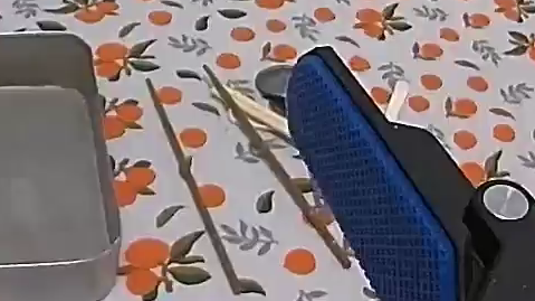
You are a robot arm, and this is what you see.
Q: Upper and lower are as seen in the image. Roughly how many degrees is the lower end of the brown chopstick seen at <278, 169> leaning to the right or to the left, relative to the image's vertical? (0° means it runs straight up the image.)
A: 36° right.
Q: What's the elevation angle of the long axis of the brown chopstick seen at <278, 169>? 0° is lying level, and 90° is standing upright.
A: 3°.
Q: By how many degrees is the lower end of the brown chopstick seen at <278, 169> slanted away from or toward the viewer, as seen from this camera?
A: 27° toward.
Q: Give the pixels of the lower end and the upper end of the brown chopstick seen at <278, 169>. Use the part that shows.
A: <350, 267> and <204, 69>
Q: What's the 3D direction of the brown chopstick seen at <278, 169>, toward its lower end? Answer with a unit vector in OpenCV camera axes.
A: (0.53, 0.70, -0.47)
